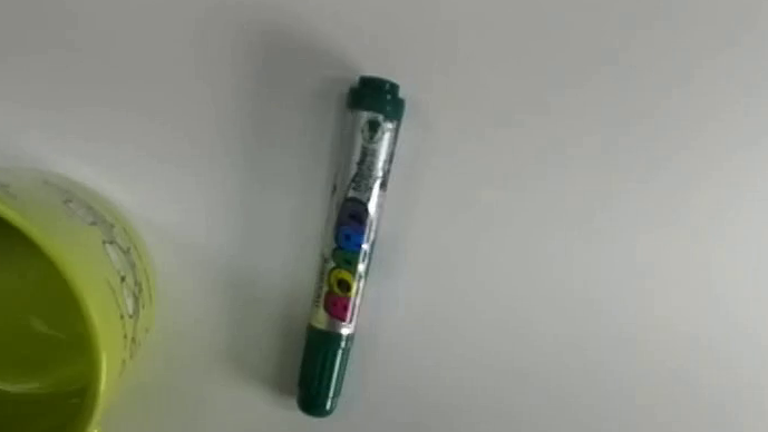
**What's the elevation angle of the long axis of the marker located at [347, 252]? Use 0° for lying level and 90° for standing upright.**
2 degrees.

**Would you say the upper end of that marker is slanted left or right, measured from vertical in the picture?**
Right.

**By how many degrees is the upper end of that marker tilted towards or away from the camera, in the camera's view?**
Towards by 4 degrees.

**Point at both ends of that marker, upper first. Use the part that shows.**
[382, 78] and [314, 416]

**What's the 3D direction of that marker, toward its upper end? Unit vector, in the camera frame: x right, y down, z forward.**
(0.21, -0.98, -0.02)

